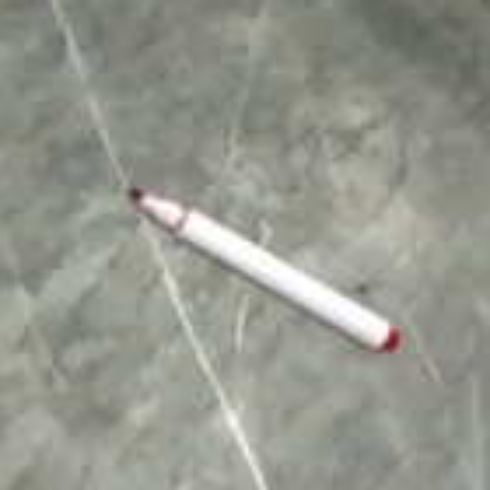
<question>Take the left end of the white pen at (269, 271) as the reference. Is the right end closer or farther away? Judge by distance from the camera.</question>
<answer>Farther away.</answer>
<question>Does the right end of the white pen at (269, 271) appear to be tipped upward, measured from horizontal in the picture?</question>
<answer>No.</answer>
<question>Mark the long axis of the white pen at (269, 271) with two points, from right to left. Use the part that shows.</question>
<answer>(399, 345) and (130, 191)</answer>
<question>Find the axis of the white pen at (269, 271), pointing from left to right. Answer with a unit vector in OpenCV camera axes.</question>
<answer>(0.83, 0.50, 0.25)</answer>
